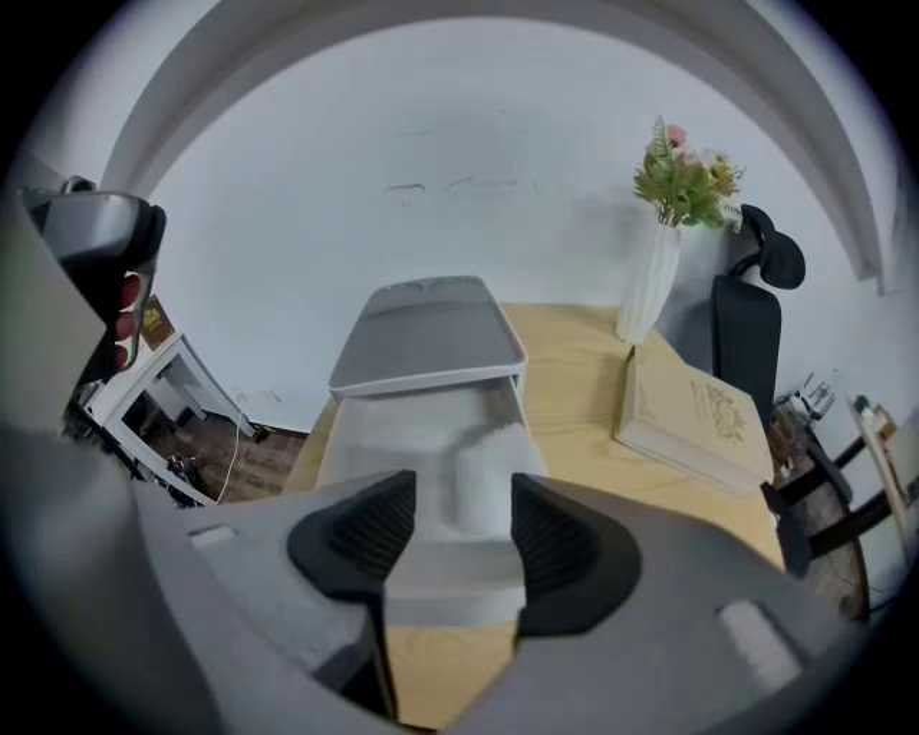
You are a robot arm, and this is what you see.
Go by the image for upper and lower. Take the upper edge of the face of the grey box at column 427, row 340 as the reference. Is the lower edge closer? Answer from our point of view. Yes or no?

yes

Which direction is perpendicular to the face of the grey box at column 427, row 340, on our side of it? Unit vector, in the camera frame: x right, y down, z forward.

[-0.06, -0.72, -0.69]

